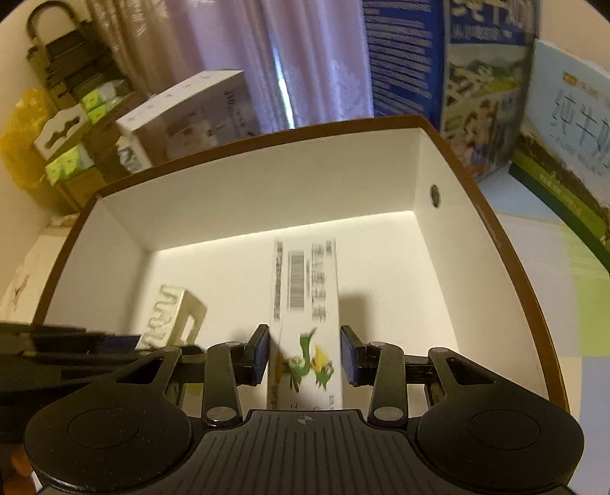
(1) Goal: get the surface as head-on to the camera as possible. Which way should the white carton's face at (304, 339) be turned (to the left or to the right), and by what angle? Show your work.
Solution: Normal (right, down, forward): (-0.06, -0.54, -0.84)
Result: turn it right by 3 degrees
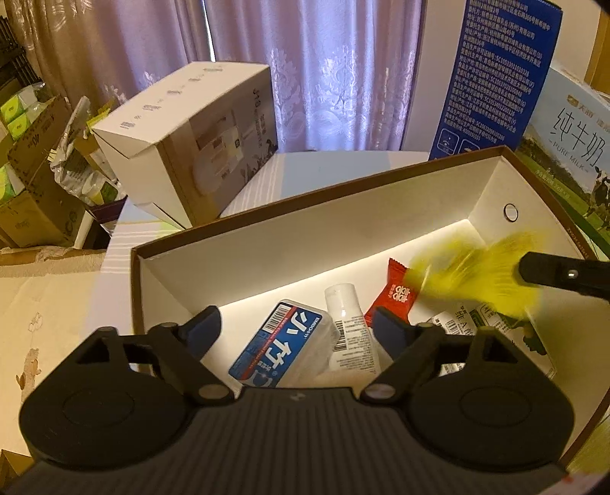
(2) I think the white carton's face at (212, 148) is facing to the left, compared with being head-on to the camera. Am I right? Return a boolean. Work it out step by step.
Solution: Normal (right, down, forward): (0.89, 0.36, -0.28)
Result: false
